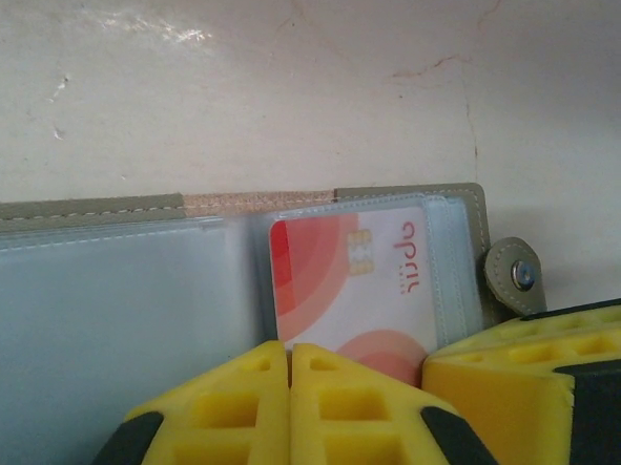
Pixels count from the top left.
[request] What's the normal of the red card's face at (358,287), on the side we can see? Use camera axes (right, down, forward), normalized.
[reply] x=0.57, y=-0.05, z=-0.82
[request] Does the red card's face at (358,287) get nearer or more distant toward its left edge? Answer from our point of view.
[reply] Nearer
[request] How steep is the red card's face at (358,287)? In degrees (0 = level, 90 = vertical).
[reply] 2 degrees
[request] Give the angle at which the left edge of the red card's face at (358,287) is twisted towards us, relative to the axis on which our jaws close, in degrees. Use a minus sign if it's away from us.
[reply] 32
